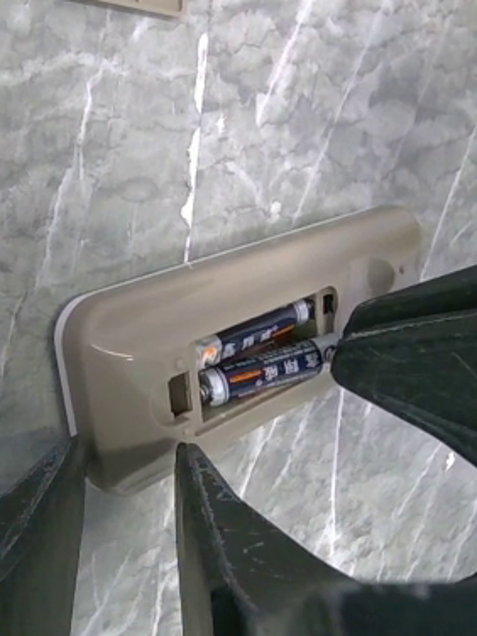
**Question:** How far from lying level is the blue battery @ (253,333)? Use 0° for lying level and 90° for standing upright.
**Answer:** 0°

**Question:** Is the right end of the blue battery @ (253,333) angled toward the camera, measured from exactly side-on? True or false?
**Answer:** false

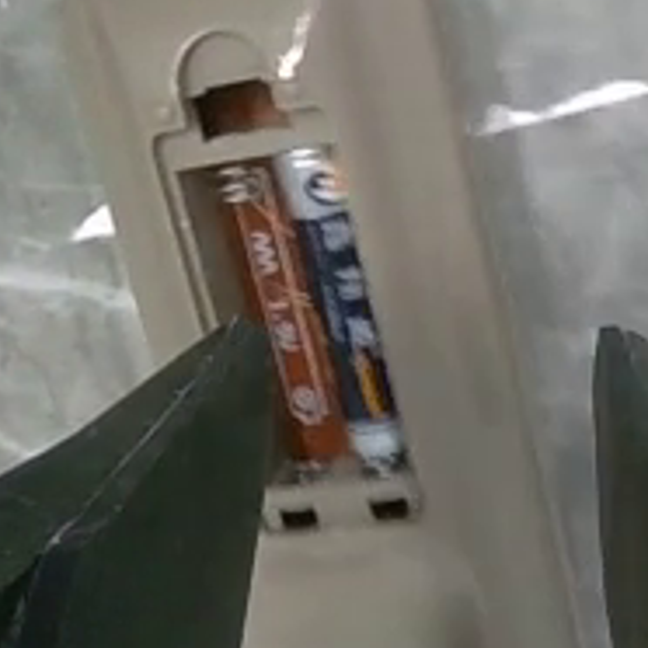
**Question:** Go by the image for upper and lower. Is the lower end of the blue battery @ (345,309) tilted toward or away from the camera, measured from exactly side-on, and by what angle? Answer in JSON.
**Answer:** {"direction": "away", "degrees": 17}

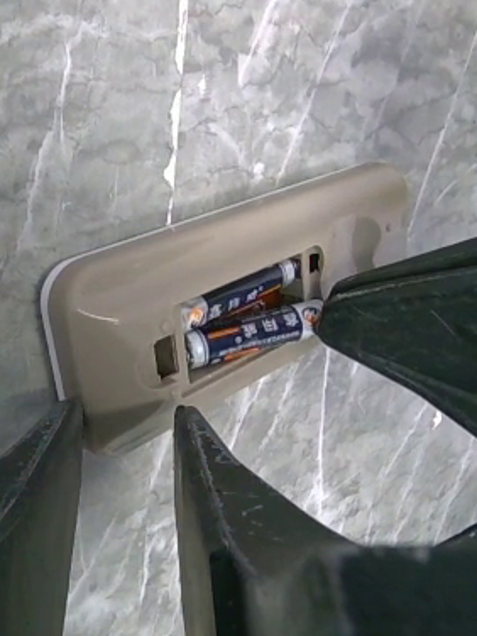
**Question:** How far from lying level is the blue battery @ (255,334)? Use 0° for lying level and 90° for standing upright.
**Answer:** 8°

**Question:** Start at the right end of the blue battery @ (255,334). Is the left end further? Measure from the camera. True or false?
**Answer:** false

